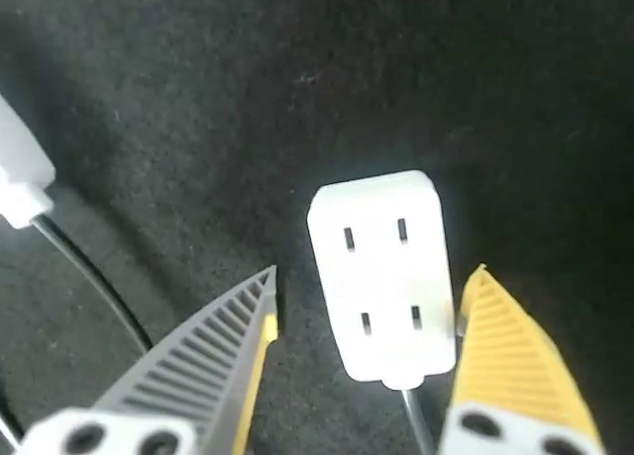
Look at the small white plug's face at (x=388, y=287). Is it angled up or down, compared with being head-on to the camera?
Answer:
down
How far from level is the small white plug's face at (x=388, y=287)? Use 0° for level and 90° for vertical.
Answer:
4°
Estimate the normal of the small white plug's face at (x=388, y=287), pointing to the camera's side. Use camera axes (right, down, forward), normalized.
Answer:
x=-0.08, y=0.37, z=-0.93
